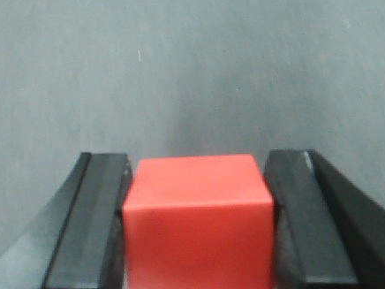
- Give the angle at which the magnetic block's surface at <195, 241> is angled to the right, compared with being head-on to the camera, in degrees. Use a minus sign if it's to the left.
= 1
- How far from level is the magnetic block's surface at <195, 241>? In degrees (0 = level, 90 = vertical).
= 38°
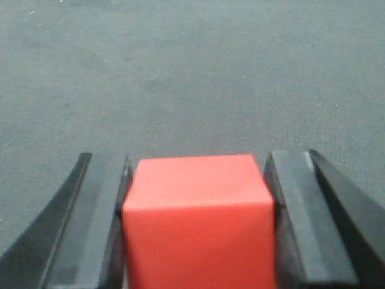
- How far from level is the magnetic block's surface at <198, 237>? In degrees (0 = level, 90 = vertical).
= 69°
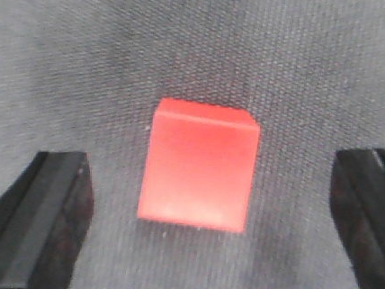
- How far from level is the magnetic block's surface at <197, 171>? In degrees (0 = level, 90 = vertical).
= 1°
